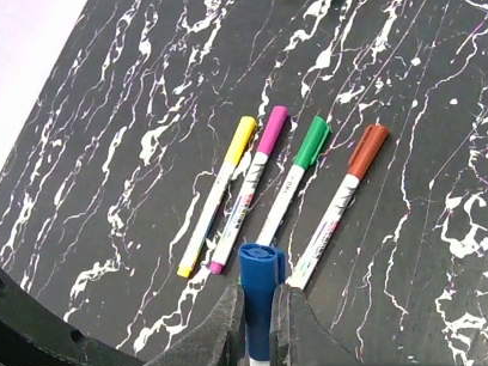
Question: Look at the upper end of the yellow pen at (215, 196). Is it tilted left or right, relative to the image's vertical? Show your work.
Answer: Ends: upper (250, 116); lower (181, 276)
Result: right

